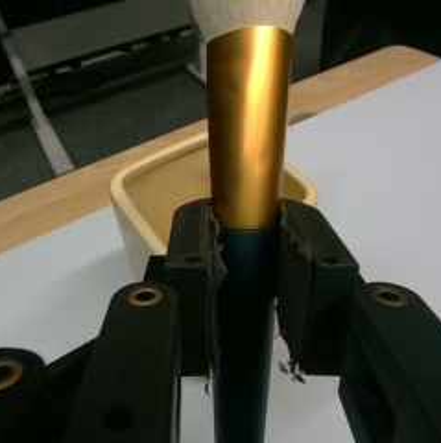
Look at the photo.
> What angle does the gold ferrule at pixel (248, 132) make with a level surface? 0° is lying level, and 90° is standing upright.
58°
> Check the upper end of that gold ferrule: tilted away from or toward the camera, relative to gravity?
Away from the camera
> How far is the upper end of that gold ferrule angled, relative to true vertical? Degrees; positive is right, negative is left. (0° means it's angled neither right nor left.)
4
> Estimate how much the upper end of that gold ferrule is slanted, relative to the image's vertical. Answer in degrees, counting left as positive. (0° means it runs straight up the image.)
-3
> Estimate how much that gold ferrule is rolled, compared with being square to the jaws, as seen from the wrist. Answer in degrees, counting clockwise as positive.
2
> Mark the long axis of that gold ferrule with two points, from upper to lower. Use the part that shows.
(254, 26) and (242, 228)
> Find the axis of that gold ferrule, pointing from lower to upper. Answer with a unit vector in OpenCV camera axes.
[0.04, -0.97, -0.25]
